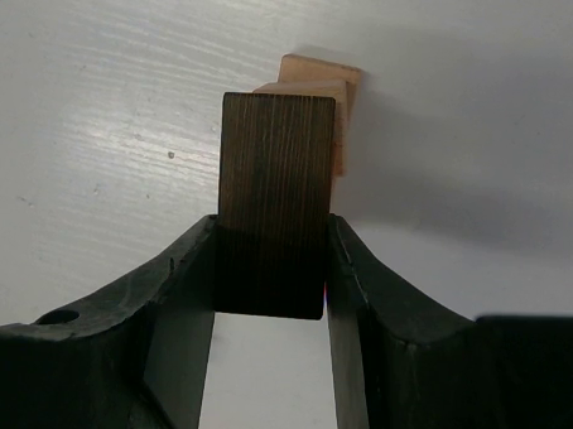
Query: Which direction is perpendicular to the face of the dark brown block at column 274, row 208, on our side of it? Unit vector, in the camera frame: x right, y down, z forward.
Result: x=-0.07, y=0.18, z=-0.98
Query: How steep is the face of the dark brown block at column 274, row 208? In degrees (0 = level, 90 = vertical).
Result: 11 degrees
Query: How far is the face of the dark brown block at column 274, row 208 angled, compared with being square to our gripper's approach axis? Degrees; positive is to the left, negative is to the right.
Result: 4
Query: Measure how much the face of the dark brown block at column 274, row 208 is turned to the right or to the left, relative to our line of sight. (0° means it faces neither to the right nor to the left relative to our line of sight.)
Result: left by 5 degrees
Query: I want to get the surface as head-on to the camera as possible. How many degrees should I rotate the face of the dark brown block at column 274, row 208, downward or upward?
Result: turn it up by 10 degrees
